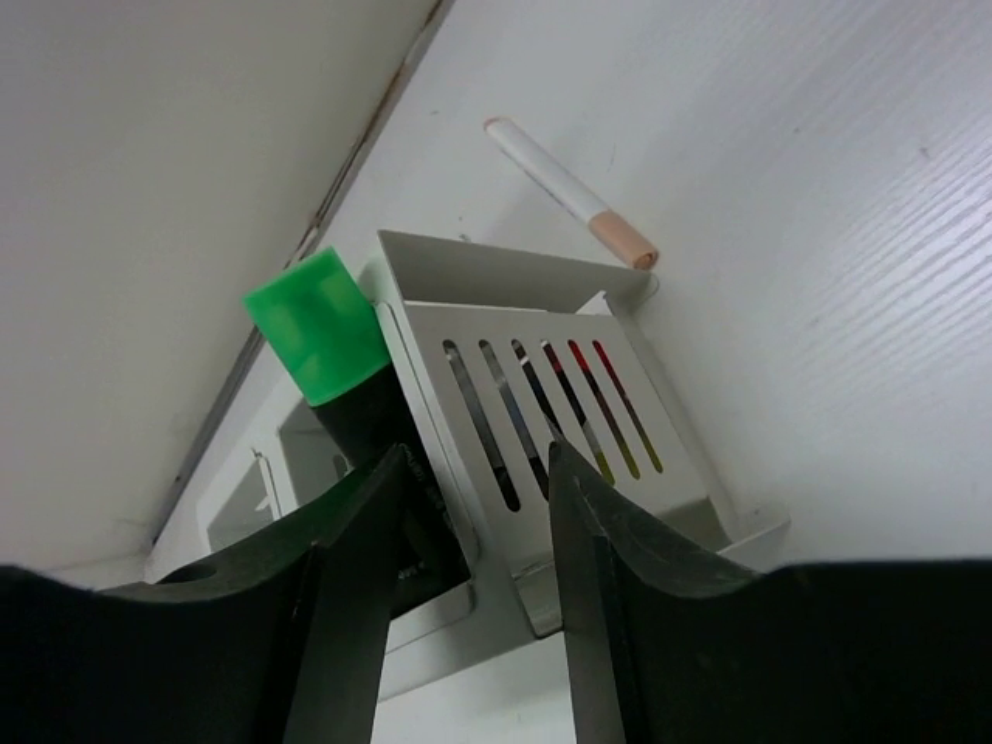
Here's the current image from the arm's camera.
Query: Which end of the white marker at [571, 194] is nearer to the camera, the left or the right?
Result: right
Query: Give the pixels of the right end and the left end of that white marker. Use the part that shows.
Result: [651, 267] and [487, 119]
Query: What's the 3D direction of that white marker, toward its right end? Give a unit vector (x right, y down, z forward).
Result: [0.48, 0.67, -0.57]
